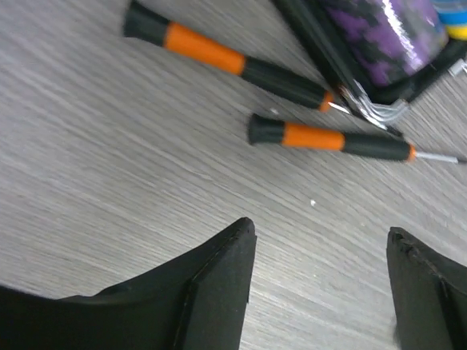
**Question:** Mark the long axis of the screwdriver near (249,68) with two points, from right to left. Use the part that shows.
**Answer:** (351,111) and (125,16)

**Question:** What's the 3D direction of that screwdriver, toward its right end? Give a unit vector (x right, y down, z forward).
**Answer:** x=0.95, y=0.27, z=0.16

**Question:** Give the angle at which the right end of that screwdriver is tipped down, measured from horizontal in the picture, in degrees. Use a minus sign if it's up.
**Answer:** 23

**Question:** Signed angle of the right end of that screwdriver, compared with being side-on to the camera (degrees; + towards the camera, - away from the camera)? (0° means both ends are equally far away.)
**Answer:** -7

